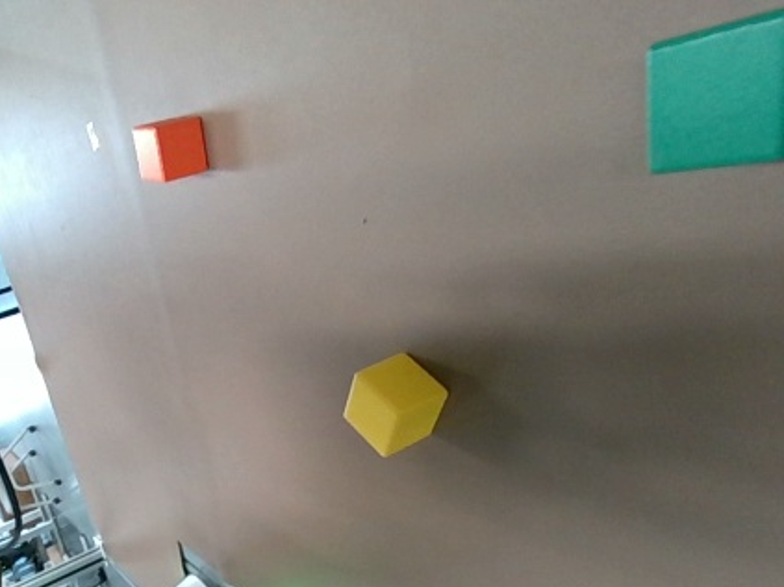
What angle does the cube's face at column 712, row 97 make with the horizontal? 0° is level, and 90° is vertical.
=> 2 degrees
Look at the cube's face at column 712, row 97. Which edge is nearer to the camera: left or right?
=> the right edge
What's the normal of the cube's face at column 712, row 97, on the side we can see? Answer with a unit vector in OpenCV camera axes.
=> [-0.73, 0.24, -0.65]
